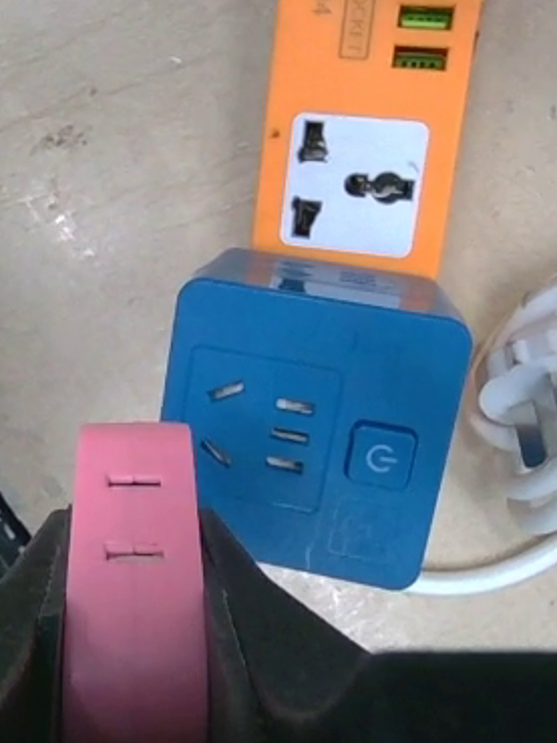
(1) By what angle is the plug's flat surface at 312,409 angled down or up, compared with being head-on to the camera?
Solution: 15° down.
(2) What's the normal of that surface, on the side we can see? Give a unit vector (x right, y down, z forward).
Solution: x=-0.11, y=0.22, z=-0.97
